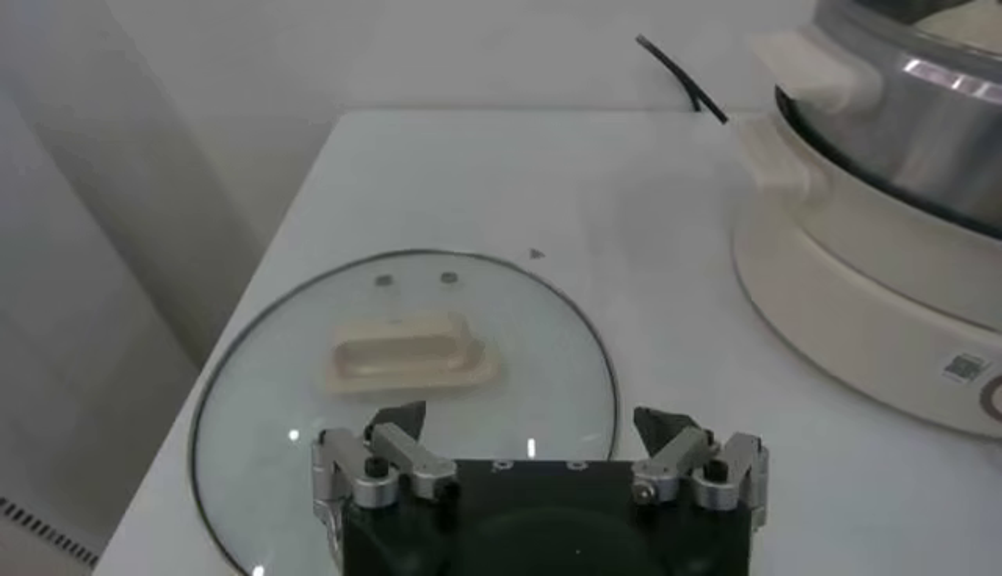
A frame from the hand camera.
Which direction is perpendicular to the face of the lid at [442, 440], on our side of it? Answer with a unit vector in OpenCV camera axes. x=0.00, y=-0.69, z=-0.72
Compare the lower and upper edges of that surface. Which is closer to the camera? lower
